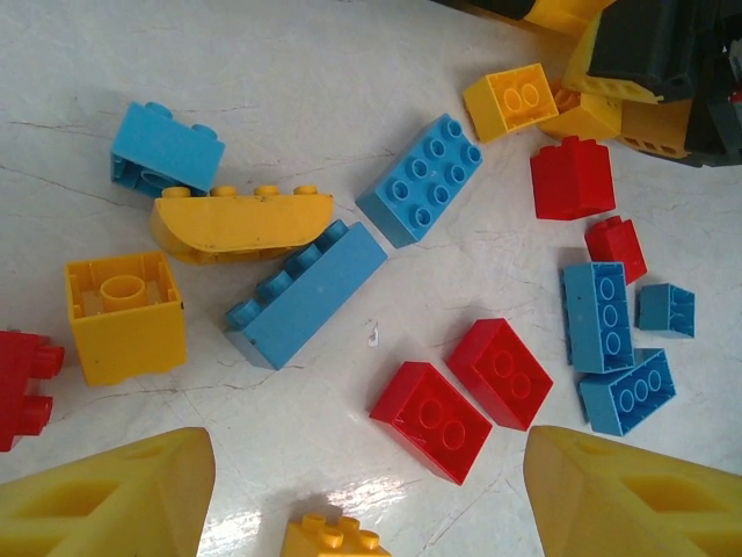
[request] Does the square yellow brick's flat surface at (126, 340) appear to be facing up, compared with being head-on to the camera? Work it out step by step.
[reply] Normal (right, down, forward): (0.50, 0.55, -0.67)
Result: no
